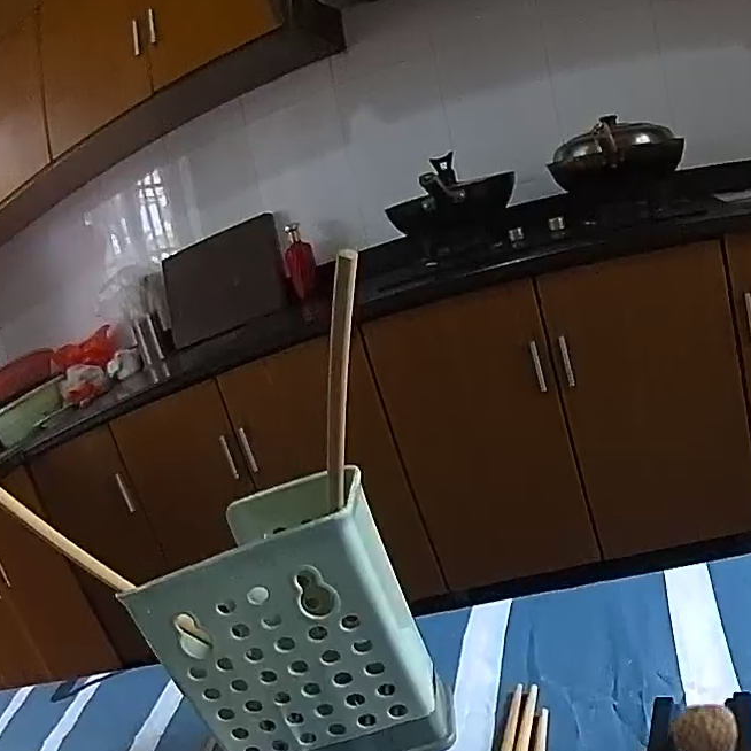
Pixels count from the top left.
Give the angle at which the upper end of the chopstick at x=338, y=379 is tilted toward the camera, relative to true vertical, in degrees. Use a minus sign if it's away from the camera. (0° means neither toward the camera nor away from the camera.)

27

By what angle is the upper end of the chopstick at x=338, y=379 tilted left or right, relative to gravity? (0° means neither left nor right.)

right by 18°

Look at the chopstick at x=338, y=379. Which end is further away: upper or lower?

lower

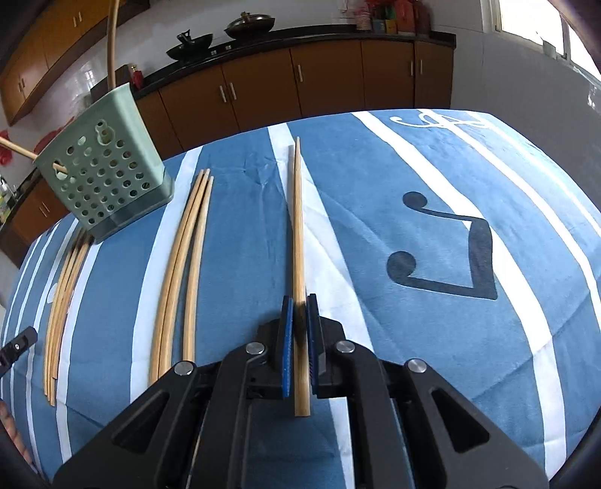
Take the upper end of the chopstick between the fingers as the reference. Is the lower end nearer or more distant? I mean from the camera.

nearer

